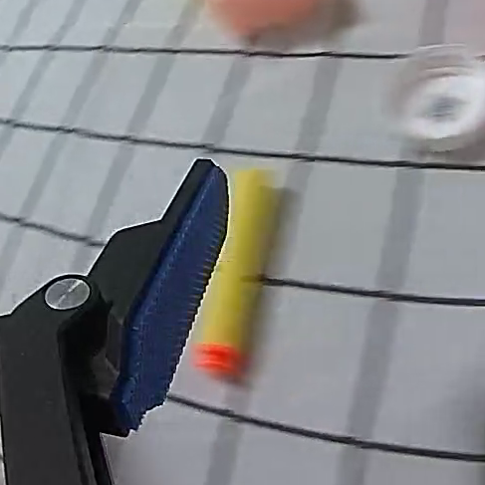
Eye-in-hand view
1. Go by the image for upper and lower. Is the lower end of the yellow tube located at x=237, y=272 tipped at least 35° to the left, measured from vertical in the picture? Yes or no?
no
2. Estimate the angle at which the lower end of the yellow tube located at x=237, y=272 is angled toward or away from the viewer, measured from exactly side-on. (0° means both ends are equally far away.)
toward the viewer by 17°
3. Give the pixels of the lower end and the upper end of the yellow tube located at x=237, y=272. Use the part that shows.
x=214, y=375 and x=262, y=168
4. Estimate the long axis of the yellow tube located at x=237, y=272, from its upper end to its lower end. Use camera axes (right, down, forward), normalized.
[-0.23, 0.92, -0.33]
